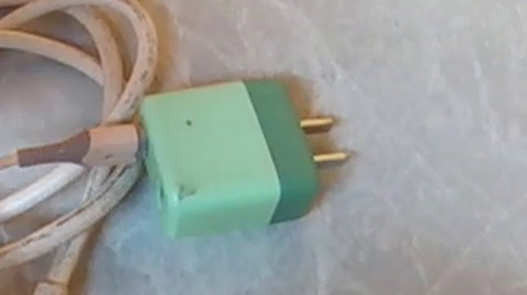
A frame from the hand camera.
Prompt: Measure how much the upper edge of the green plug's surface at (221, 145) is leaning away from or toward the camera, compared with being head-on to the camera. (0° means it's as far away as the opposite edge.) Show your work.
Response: Normal (right, down, forward): (0.09, -0.51, -0.86)
Result: 31° away from the camera.

